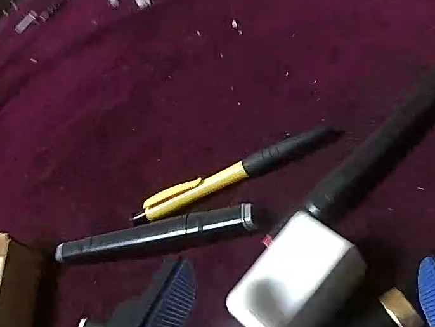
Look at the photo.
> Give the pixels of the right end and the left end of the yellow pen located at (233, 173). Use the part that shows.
(336, 129) and (131, 218)
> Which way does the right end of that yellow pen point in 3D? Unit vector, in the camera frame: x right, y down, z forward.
(0.88, -0.39, -0.27)
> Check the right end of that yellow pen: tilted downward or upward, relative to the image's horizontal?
Up
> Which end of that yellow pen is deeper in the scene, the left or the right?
Left
